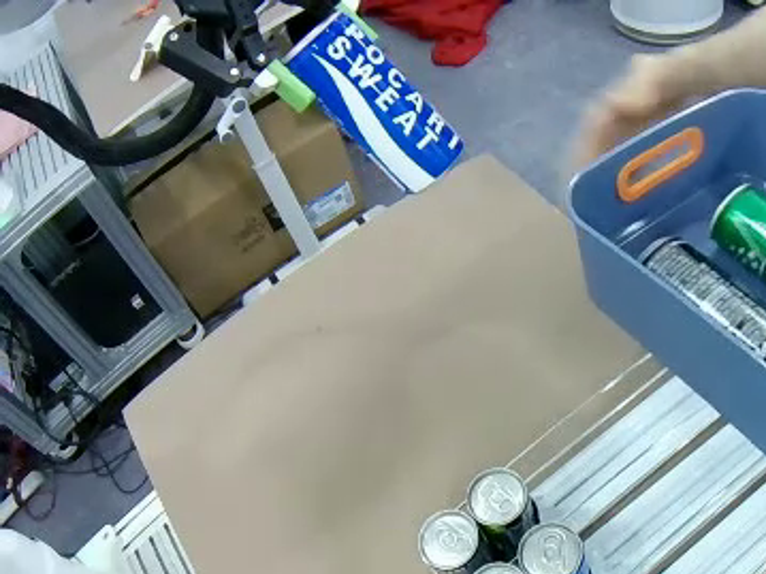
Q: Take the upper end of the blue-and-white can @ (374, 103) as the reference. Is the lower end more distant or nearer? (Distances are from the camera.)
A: More distant.
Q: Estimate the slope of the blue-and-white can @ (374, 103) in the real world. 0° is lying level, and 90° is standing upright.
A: 59°.
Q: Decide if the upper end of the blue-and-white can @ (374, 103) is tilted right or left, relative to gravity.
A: Left.
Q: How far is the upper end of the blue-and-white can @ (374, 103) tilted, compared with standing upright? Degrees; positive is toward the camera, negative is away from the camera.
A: -22
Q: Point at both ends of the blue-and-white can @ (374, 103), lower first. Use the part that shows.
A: (438, 176) and (311, 32)
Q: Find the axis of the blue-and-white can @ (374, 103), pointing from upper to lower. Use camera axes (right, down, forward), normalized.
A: x=0.67, y=0.66, z=0.34
